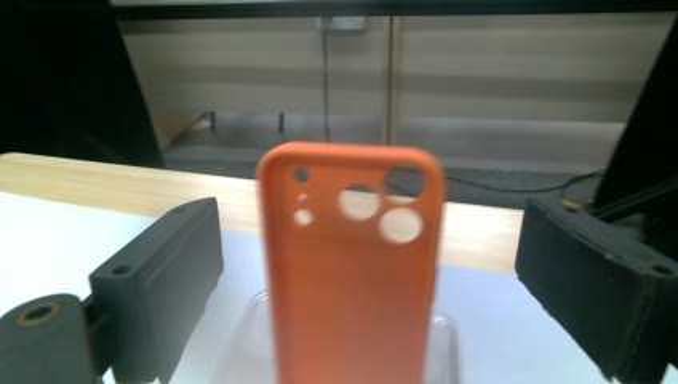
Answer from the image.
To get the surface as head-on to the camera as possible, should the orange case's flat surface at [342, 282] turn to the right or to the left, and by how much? turn it to the right by 13 degrees
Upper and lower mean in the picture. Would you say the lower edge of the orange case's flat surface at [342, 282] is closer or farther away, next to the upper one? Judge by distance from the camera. farther away
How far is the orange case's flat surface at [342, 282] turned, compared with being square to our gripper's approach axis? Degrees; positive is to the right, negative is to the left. -12
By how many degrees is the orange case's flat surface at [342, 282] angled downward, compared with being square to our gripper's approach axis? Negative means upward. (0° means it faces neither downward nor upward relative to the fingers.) 2
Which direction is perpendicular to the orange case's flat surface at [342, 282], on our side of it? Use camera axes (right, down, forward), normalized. (-0.20, 0.33, -0.92)
